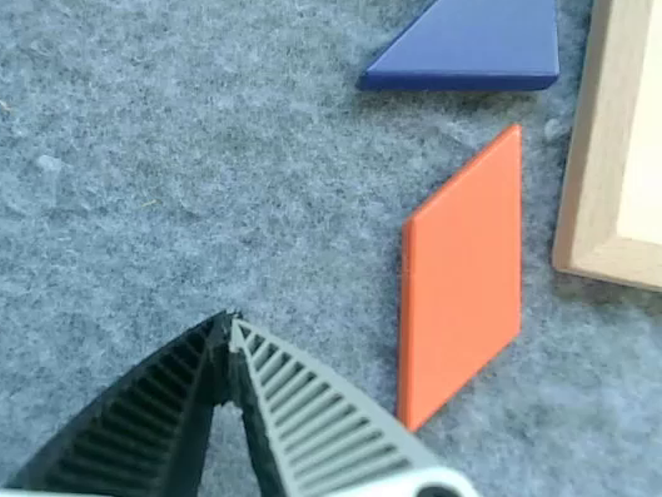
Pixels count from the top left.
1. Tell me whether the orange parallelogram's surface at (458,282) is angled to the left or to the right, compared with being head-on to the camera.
right
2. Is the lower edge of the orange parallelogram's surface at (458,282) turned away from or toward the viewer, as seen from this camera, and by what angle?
1° toward
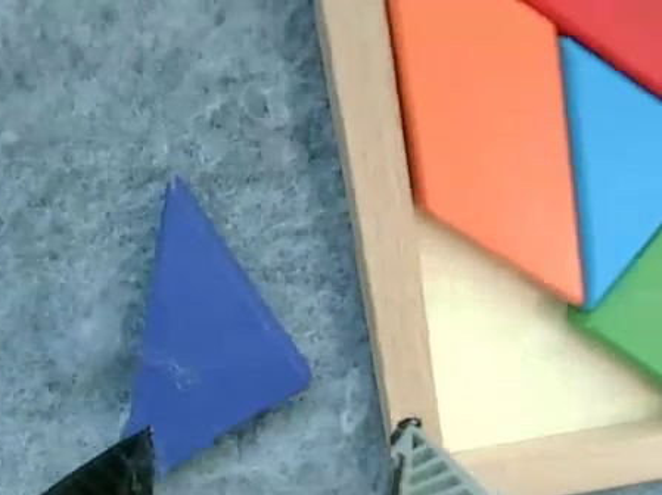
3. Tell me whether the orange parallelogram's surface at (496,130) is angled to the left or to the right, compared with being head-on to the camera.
right
